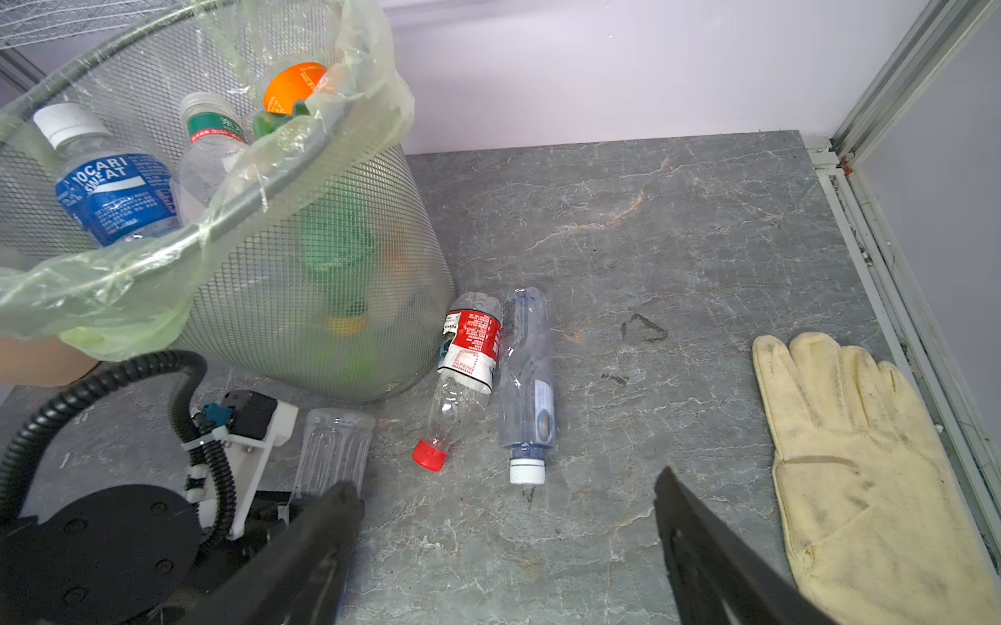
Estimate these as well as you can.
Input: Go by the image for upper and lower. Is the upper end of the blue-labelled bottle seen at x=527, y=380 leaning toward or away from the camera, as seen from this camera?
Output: Away from the camera
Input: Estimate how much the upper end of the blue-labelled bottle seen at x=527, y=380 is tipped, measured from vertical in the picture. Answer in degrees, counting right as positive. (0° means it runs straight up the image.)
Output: -2
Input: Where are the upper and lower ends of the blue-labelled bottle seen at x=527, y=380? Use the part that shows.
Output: x=523, y=287 and x=530, y=484
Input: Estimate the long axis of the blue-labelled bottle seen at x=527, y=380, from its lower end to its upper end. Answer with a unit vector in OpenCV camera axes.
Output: x=0.00, y=-0.91, z=0.41
